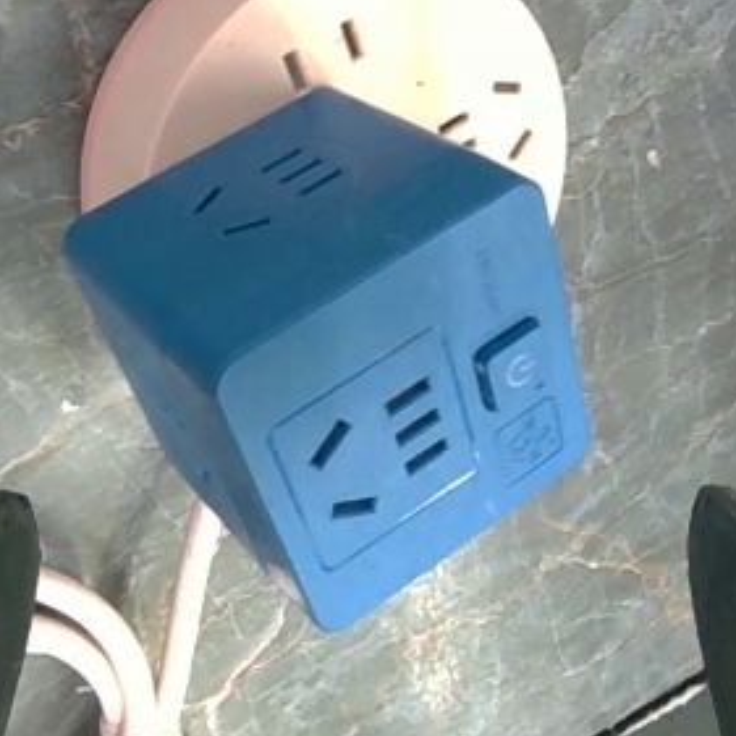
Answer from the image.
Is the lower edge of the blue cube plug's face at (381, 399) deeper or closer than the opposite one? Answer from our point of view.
Deeper
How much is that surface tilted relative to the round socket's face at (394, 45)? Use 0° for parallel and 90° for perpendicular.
1 deg
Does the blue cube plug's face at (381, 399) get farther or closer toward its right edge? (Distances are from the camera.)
Farther
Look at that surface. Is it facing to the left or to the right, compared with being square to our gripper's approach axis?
Right
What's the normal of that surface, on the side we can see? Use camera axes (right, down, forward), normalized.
x=0.54, y=0.41, z=-0.74
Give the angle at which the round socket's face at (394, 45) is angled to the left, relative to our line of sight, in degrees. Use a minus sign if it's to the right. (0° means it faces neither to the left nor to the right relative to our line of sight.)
-35
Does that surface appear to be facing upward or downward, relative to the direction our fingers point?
Up
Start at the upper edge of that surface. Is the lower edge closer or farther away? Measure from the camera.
Farther away
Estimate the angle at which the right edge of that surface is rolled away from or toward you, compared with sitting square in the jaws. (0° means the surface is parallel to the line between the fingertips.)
Away by 33 deg
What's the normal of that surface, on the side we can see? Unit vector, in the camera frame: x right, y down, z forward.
x=0.55, y=0.42, z=-0.72
